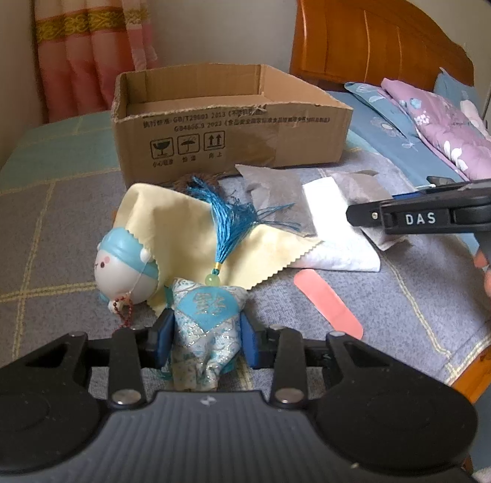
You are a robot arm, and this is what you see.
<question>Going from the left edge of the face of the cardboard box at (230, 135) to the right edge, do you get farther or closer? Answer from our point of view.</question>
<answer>Farther</answer>
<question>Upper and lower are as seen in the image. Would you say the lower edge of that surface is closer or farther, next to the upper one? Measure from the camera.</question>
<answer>Farther</answer>
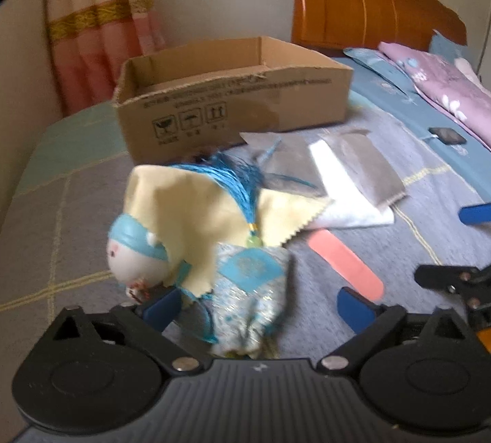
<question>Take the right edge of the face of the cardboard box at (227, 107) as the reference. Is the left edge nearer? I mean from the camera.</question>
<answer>Yes</answer>
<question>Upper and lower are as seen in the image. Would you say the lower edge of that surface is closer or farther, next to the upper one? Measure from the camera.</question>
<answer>Farther</answer>
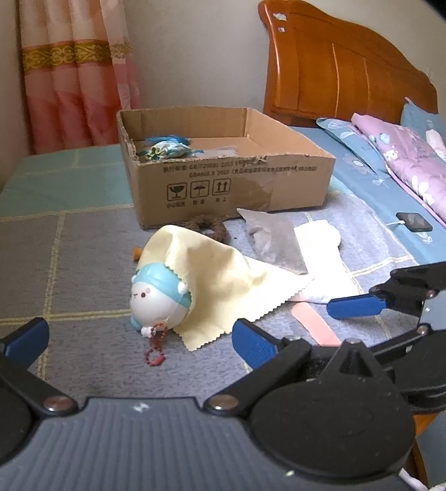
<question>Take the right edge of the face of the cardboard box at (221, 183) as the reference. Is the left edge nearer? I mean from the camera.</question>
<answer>Yes</answer>
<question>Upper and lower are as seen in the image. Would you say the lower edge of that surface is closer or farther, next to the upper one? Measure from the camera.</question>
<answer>Farther</answer>
